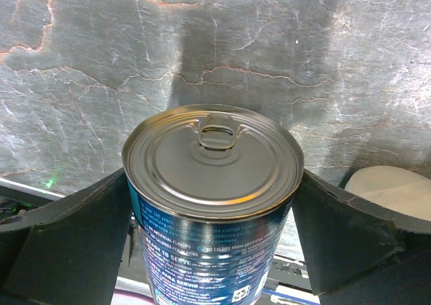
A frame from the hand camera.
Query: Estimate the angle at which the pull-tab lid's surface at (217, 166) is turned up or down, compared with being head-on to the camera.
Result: 45 deg up
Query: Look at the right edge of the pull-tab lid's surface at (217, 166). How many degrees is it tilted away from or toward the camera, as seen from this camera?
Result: 5 deg away from the camera
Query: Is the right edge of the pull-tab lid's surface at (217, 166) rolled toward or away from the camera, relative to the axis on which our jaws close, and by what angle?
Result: 3 deg away from the camera
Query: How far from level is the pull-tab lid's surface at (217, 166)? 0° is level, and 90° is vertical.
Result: 85 deg
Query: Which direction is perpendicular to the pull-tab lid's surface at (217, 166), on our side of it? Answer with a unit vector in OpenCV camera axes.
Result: [0.06, -0.74, -0.67]
